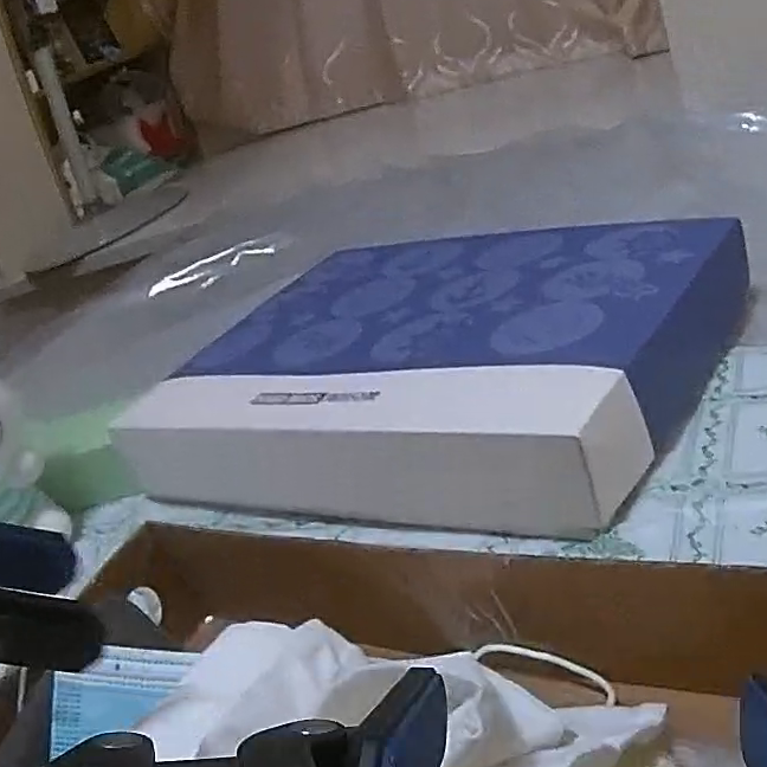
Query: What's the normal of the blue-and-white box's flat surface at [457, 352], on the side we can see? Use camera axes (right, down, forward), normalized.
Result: [-0.33, -0.86, -0.39]
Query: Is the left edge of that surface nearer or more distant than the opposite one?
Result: more distant
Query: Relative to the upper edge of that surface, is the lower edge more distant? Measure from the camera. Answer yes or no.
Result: no
